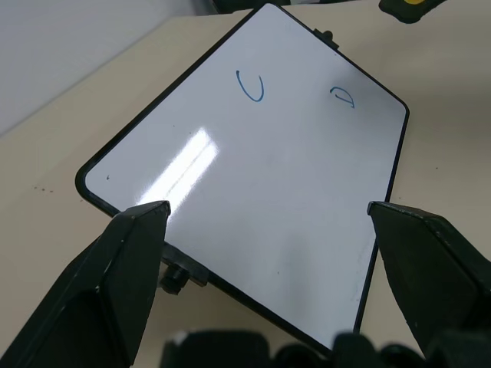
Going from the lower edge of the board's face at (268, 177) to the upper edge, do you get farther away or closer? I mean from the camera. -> farther away
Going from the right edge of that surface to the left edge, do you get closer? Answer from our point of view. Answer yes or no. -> yes
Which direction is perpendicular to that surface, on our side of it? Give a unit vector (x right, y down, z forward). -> x=0.40, y=-0.40, z=-0.82
